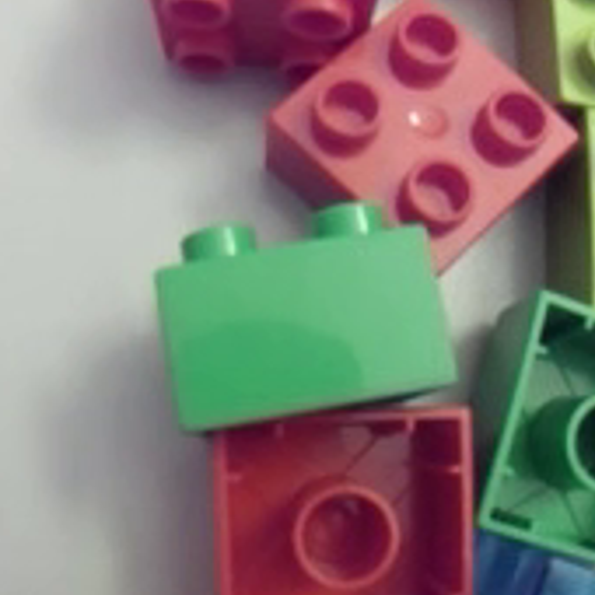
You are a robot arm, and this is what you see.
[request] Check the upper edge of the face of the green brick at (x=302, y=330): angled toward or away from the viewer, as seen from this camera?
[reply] away
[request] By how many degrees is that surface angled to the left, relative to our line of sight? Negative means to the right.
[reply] 2
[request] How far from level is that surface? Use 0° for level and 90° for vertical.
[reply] 5 degrees
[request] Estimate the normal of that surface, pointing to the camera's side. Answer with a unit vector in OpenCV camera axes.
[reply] (-0.04, -0.18, -0.98)
